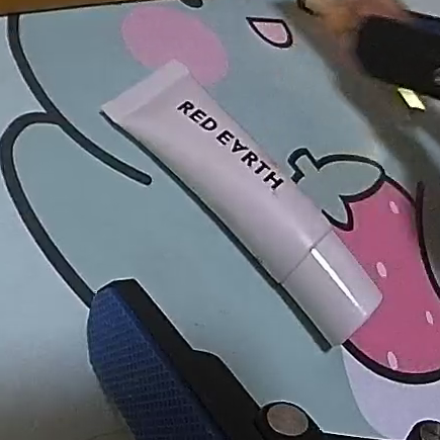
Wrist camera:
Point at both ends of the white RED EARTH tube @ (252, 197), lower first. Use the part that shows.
(364, 324) and (127, 77)
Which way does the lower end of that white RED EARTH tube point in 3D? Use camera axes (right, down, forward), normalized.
x=0.69, y=0.69, z=-0.20
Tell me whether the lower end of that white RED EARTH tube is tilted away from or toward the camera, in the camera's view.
Toward the camera.
